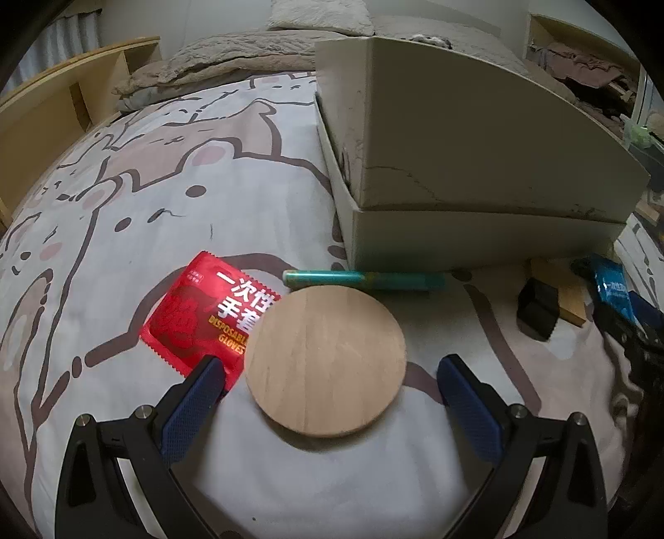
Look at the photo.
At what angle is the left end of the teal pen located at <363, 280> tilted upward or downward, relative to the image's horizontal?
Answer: 2 degrees up.
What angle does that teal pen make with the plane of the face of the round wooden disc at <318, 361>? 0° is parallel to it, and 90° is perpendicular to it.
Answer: 3 degrees.
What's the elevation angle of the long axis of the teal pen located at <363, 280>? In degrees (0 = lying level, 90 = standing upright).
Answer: 0 degrees.
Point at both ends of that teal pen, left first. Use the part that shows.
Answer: <282, 277> and <444, 283>
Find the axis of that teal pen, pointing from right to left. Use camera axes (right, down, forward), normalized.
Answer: x=-1.00, y=-0.04, z=0.03
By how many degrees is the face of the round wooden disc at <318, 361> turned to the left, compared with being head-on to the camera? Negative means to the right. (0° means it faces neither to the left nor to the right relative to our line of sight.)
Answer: 6
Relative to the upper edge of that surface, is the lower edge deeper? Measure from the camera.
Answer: Nope.
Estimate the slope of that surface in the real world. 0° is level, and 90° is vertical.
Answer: 3 degrees.
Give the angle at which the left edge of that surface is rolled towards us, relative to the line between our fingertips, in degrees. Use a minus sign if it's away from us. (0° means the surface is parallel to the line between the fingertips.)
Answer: -4
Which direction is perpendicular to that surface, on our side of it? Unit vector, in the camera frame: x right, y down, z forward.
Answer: x=-0.05, y=-0.64, z=-0.76
